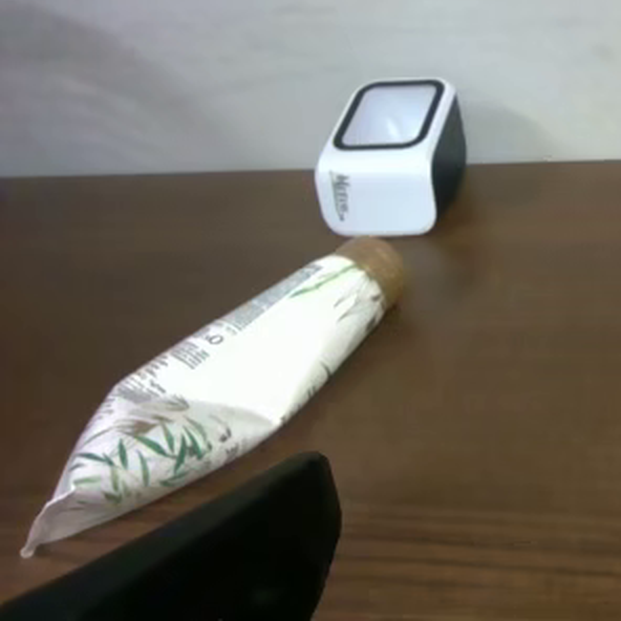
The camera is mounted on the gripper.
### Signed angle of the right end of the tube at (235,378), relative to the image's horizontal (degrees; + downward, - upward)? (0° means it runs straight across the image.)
-38

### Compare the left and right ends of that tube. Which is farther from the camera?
Right

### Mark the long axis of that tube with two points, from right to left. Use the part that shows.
(395,252) and (15,550)

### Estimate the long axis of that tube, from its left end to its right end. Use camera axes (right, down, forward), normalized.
(0.66, -0.56, 0.50)

